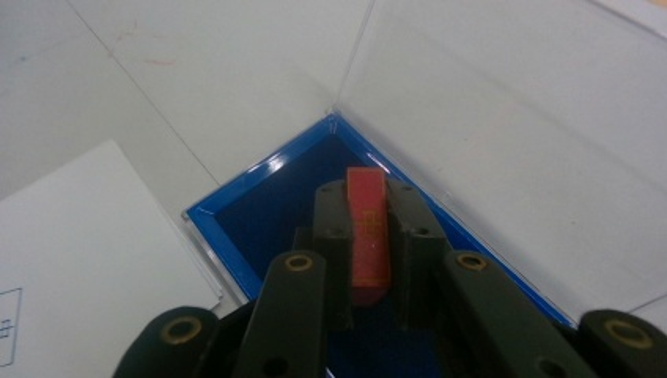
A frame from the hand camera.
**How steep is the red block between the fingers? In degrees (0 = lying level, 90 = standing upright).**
2 degrees.

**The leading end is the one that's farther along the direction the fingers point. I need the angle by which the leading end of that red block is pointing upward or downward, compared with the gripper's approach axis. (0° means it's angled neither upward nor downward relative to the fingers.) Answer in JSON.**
{"direction": "up", "degrees": 41}

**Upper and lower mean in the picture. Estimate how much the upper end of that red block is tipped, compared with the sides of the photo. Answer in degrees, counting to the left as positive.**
1

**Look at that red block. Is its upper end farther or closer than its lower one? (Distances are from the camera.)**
Farther.

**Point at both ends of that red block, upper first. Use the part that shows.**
(369, 167) and (372, 304)

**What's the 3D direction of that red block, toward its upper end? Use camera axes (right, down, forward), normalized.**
(0.03, -0.86, 0.51)

